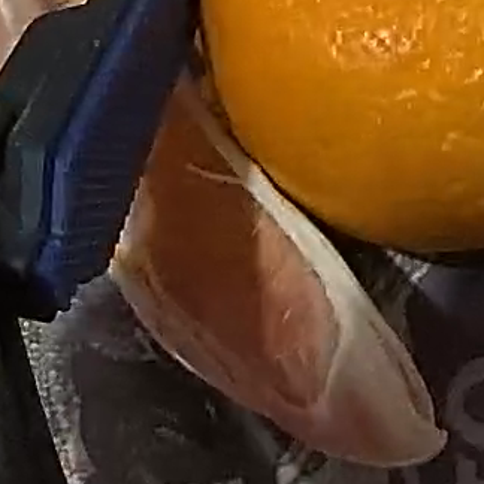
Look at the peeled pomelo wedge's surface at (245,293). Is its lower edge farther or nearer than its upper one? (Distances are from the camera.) farther
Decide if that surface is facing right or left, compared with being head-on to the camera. left
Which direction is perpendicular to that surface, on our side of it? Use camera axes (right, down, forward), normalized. [-0.64, 0.21, -0.74]
